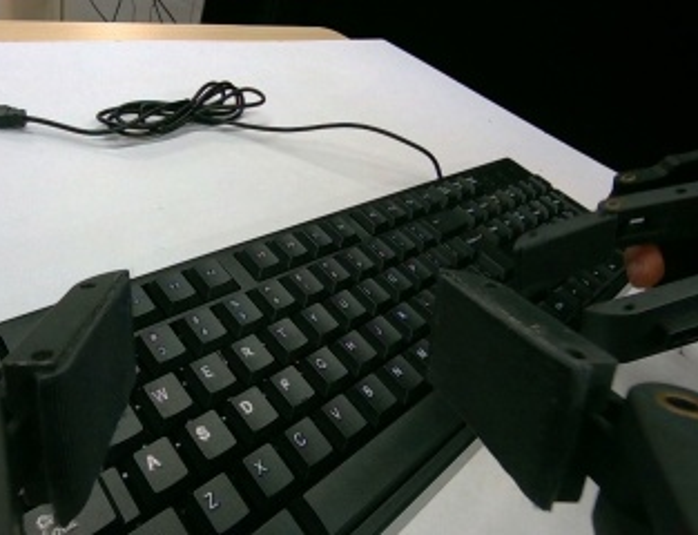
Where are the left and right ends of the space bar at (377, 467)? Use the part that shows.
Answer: (304, 528) and (448, 407)
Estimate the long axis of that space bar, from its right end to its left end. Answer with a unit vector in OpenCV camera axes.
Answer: (-0.63, 0.27, -0.73)
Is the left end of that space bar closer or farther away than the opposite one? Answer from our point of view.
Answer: Closer.
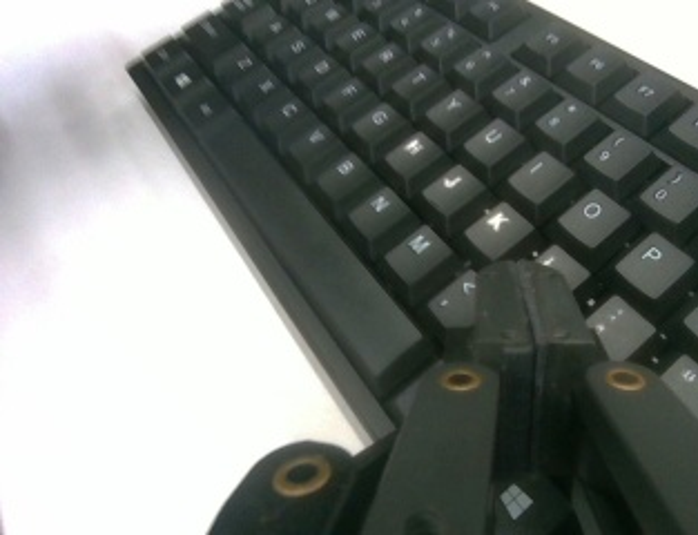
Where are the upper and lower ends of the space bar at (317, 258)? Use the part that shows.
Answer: (213, 123) and (410, 378)
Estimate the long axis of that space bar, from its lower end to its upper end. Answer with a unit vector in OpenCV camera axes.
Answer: (-0.49, -0.61, 0.62)
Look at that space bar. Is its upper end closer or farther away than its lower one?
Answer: Farther away.
